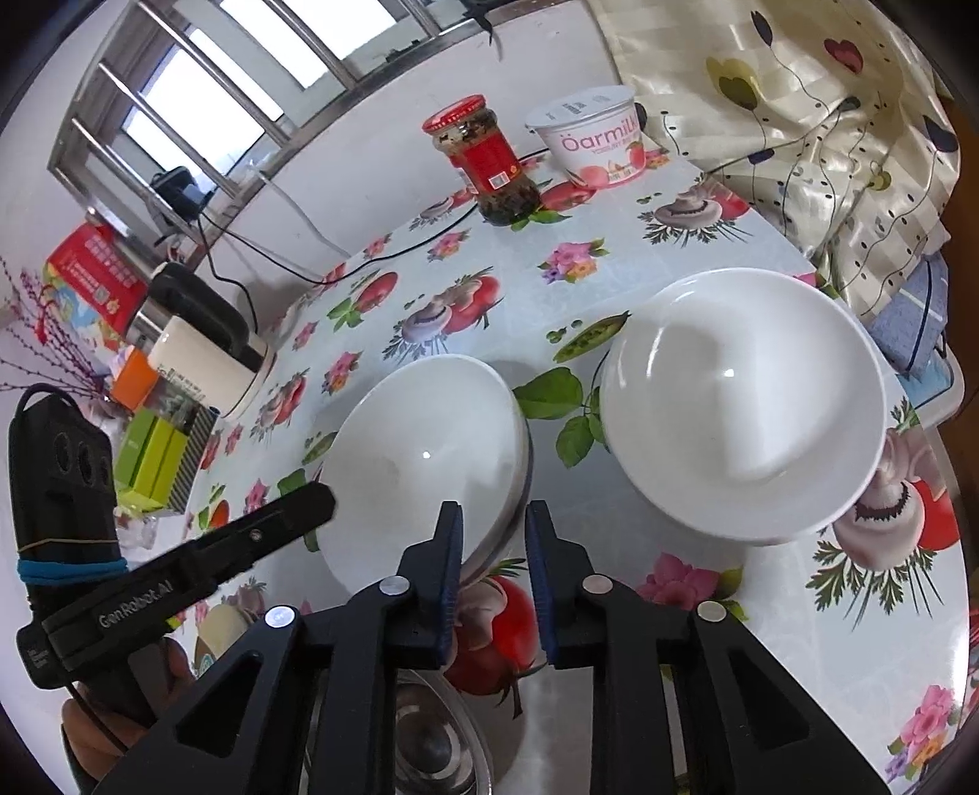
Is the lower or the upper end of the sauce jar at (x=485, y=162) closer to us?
Upper.
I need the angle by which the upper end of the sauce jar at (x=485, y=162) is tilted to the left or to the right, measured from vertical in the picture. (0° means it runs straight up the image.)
Left by 31°.
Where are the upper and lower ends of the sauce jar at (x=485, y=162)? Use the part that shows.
(x=449, y=105) and (x=519, y=221)
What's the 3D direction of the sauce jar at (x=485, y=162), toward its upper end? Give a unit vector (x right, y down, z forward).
[-0.45, -0.51, -0.73]
